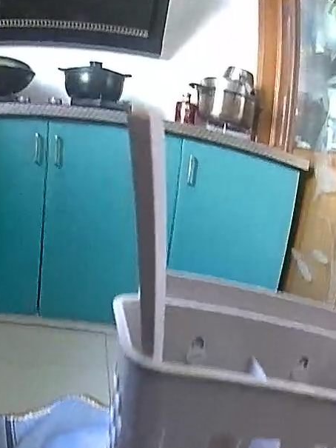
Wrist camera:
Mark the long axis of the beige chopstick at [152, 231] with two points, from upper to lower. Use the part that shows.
[144, 105] and [151, 359]

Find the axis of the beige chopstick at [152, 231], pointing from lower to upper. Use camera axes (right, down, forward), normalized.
x=0.03, y=-0.91, z=-0.42

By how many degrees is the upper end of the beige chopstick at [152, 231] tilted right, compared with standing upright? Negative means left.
-9

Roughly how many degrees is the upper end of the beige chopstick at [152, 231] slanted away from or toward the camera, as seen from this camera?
toward by 28 degrees

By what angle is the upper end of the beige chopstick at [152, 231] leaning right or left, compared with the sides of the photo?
left by 1 degree

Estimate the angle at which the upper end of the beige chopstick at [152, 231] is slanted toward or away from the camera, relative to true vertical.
toward by 16 degrees

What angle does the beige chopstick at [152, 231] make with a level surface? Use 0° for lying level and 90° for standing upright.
72 degrees

